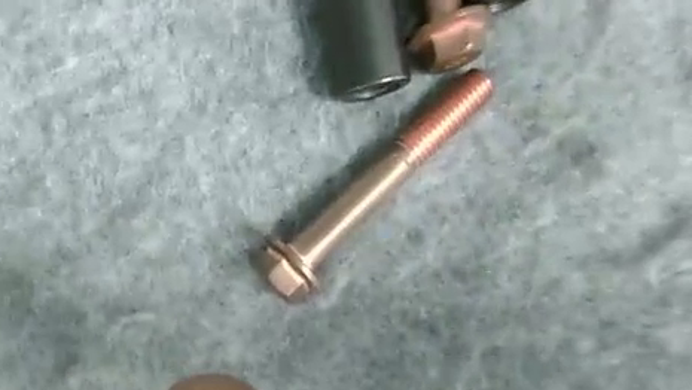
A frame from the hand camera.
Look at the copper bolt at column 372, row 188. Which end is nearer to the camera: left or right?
the left end
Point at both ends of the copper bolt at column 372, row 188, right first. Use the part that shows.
column 488, row 76 and column 271, row 286
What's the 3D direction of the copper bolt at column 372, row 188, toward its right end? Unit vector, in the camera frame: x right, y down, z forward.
[0.70, -0.67, 0.26]
